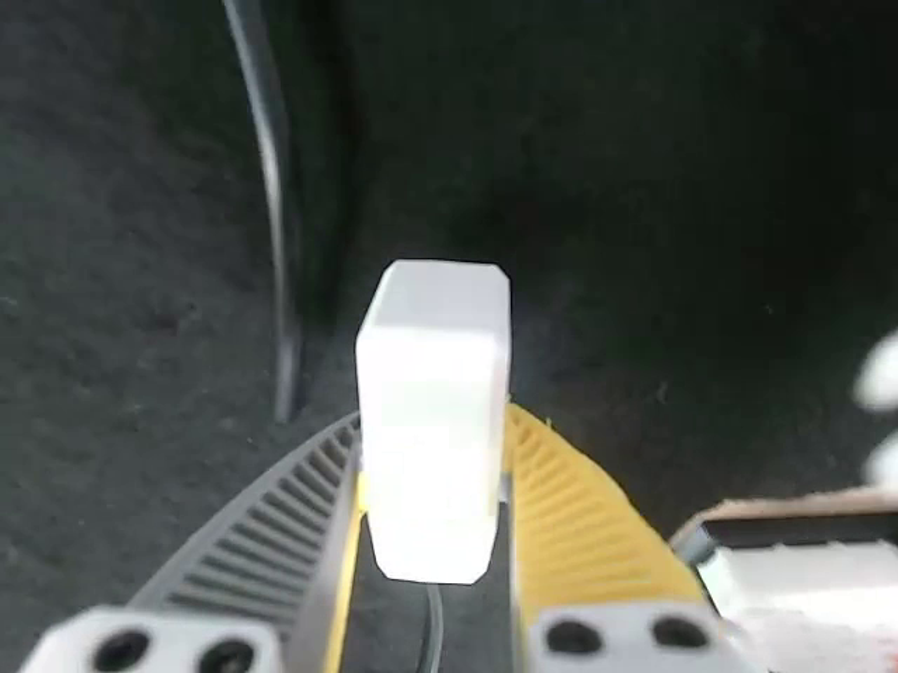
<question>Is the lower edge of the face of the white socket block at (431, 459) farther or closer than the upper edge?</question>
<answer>farther</answer>
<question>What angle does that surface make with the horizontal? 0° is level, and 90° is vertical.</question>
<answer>8°</answer>
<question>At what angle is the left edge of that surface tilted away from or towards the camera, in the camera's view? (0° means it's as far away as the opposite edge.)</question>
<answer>away by 6°</answer>
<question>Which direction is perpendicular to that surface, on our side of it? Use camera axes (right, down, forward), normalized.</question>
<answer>(-0.05, 0.55, -0.84)</answer>
